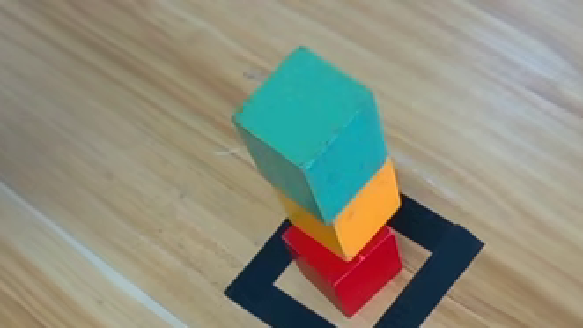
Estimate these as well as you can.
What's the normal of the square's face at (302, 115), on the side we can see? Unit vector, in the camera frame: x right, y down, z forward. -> [-0.27, -0.53, -0.81]
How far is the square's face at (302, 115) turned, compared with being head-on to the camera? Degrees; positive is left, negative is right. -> 18
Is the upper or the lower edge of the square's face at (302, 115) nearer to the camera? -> the lower edge
